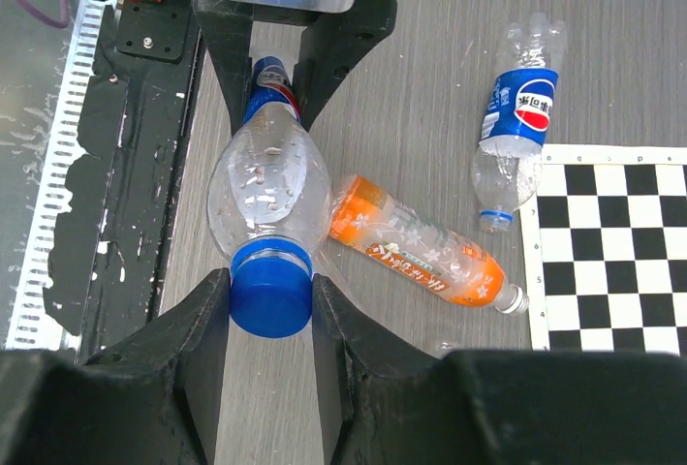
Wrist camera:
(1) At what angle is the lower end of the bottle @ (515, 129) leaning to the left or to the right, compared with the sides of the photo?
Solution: 12 deg left
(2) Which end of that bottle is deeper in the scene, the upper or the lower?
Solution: upper
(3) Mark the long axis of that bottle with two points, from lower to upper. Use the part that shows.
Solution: (492, 231) and (541, 13)
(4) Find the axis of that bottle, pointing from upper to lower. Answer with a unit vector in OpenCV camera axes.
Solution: [-0.23, 0.97, -0.09]
